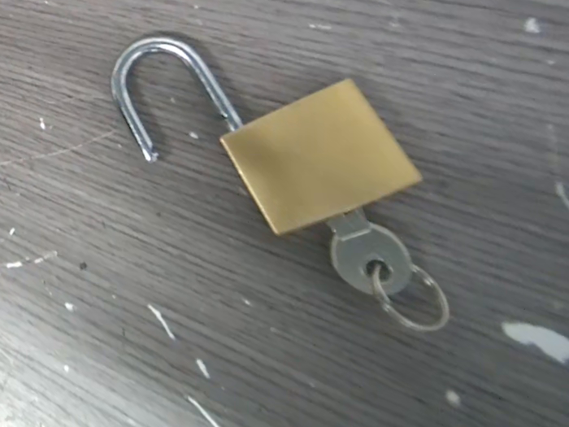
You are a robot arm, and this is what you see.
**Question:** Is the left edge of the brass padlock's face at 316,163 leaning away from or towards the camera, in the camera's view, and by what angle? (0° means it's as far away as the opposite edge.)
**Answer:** 8 degrees towards.

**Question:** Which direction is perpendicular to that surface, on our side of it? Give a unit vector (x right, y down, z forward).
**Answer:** [0.09, 0.01, -1.00]

